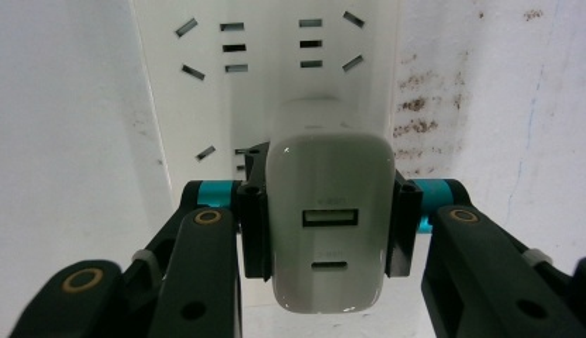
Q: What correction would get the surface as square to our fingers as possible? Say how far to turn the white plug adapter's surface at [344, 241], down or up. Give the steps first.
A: Normal (right, down, forward): (0.04, 0.33, -0.94)
Fingers: (-0.02, -0.31, 0.95)
Result: turn it up by 1°
